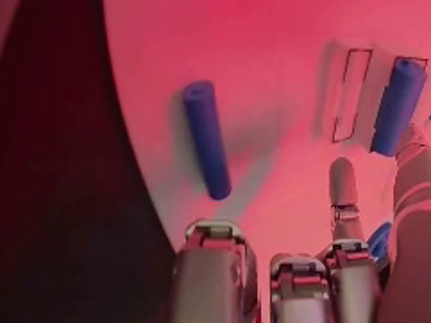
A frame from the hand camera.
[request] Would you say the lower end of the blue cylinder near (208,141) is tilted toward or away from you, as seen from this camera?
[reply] away
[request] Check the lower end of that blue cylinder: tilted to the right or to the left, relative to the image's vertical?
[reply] right
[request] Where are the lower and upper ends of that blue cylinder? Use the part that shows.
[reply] (223,198) and (196,82)
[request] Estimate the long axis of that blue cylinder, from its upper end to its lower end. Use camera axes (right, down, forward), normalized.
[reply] (0.26, 0.76, 0.59)
